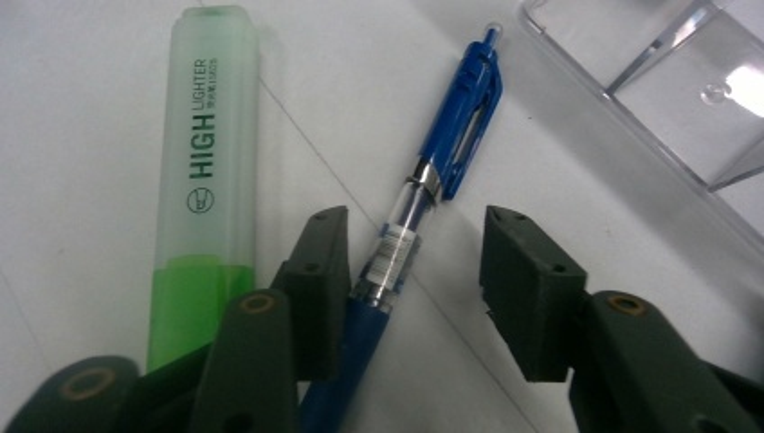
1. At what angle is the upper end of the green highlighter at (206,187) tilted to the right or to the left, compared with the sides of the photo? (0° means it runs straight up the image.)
to the right by 5°
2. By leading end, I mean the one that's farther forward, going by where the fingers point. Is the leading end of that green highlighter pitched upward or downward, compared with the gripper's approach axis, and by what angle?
upward by 56°
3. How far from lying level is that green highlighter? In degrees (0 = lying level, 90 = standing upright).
1°
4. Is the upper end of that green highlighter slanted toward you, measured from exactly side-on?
no
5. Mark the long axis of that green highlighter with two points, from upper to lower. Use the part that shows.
(223,3) and (189,368)
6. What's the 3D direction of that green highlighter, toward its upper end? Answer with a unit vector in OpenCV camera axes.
[-0.04, -0.96, 0.27]
